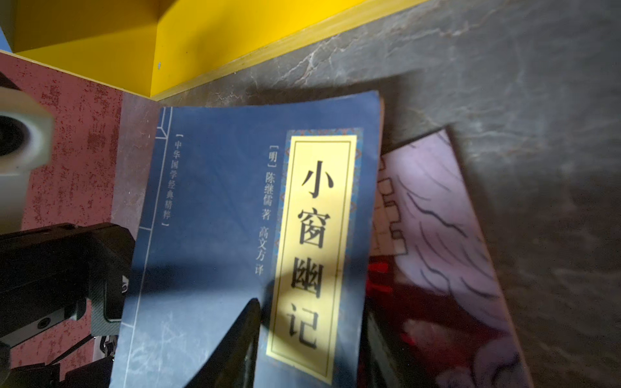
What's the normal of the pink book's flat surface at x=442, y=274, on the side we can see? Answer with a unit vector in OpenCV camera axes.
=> x=-0.67, y=-0.07, z=-0.73
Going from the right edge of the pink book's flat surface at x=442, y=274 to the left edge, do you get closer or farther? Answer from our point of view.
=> farther
